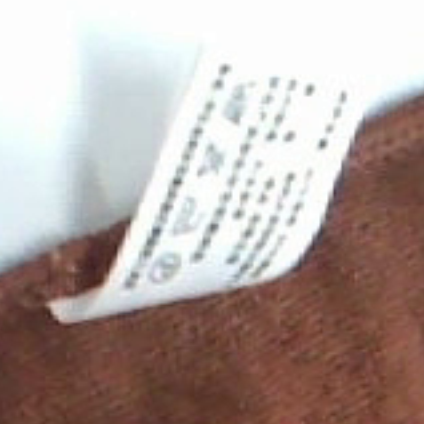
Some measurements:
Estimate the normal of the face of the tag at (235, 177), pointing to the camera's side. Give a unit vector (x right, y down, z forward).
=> [0.58, 0.37, -0.73]
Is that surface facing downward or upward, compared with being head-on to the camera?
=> downward
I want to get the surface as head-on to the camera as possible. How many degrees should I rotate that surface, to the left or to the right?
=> turn it to the left by 39 degrees
